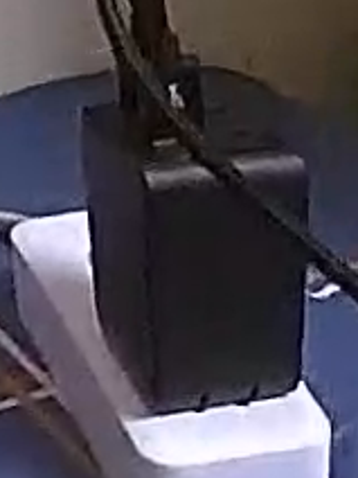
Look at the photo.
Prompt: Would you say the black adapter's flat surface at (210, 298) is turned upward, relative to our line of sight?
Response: no

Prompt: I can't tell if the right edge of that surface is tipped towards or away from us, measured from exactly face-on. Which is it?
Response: away

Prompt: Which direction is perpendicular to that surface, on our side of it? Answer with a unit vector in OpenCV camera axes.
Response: (0.32, 0.50, -0.81)

